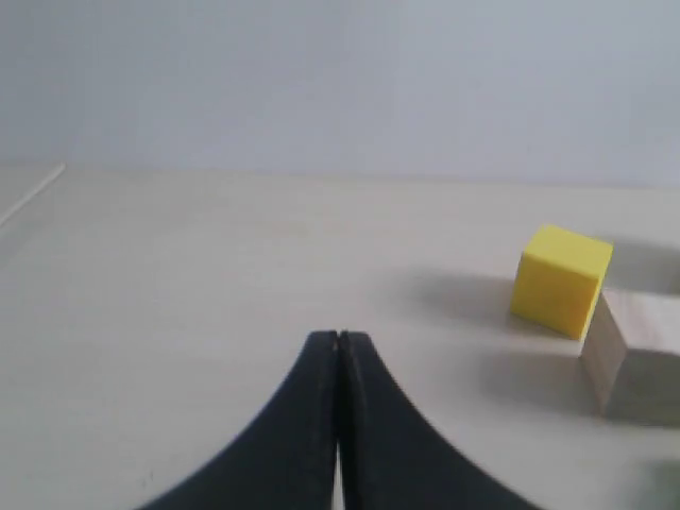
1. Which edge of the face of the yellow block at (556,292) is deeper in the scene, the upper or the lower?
The lower edge.
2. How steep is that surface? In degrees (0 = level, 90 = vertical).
89°.
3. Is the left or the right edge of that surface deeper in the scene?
The left edge.
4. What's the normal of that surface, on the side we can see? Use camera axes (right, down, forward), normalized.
x=-0.57, y=0.41, z=-0.71
